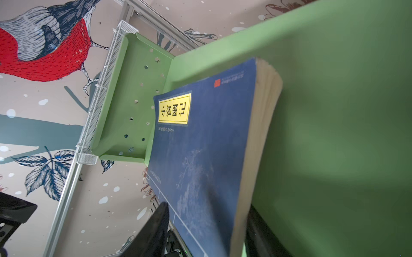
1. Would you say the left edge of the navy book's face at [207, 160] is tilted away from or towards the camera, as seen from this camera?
Away
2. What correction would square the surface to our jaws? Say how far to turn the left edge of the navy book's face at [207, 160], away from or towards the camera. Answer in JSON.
{"turn": "towards", "degrees": 55}
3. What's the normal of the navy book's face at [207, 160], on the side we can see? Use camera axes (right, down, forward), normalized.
[-0.81, -0.17, -0.56]
